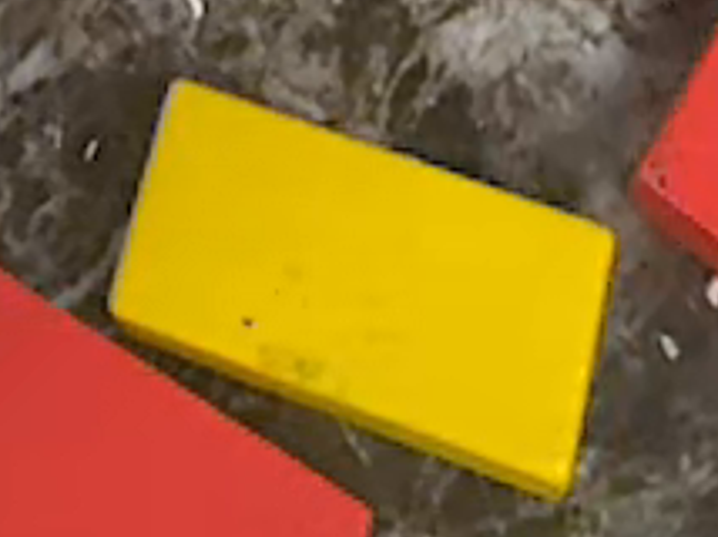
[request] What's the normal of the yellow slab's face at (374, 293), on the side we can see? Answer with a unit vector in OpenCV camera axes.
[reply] x=-0.01, y=-0.19, z=-0.98
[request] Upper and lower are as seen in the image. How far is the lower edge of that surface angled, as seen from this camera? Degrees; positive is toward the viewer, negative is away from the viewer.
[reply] 11
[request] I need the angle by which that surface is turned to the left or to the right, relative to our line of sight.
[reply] 0°
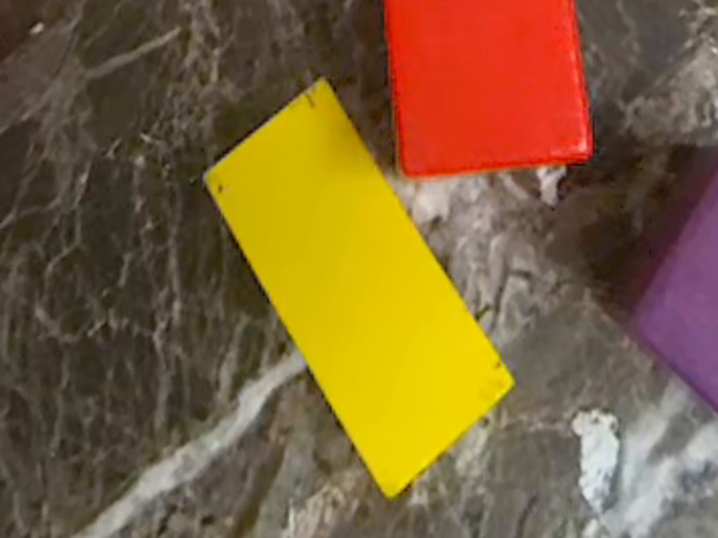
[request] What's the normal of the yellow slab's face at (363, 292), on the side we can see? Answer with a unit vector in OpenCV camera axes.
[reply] x=-0.03, y=0.05, z=-1.00
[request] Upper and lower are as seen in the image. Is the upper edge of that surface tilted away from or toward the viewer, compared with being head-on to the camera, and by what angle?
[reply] Toward by 3°
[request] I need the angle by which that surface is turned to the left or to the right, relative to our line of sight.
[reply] Left by 1°
